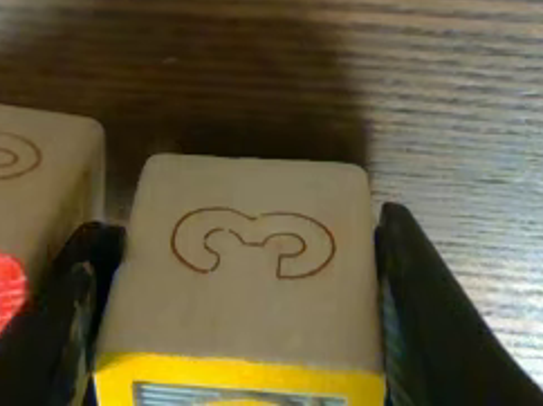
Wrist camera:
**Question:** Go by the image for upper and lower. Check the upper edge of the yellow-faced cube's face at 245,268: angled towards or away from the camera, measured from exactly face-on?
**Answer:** away

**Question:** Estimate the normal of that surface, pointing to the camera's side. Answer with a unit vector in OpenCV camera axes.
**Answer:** (0.03, -0.65, -0.76)

